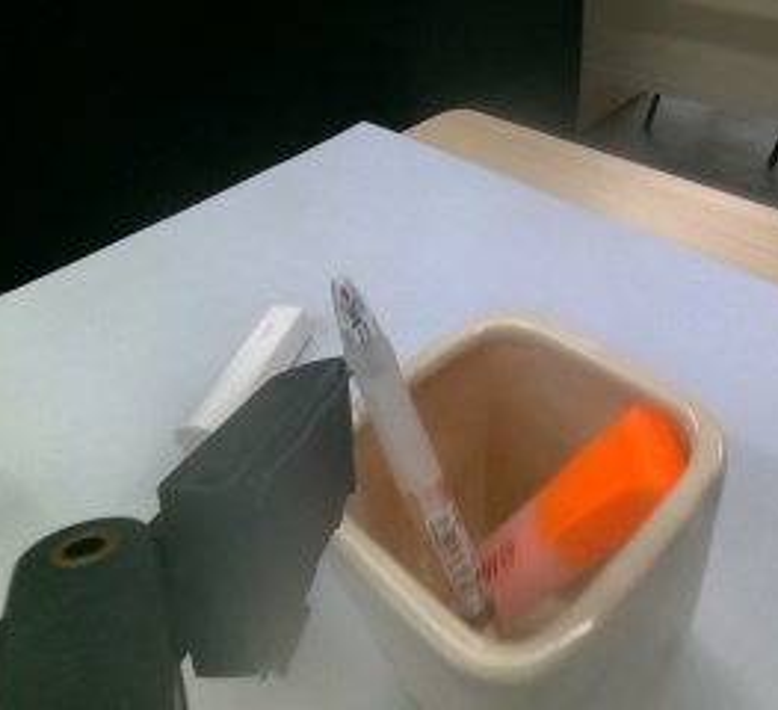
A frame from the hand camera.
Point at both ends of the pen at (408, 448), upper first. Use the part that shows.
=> (335, 278) and (484, 622)
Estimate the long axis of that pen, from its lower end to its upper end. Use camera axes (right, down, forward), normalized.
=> (-0.38, -0.91, -0.20)
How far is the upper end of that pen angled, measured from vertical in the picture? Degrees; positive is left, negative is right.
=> 23
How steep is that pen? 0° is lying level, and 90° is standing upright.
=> 60°
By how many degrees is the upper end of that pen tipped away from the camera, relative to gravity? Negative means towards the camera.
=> 30
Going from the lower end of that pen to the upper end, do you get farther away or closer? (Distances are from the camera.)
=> closer
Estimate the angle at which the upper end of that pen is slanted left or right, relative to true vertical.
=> 6° left
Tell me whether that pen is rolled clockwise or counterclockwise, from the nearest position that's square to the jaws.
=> counterclockwise
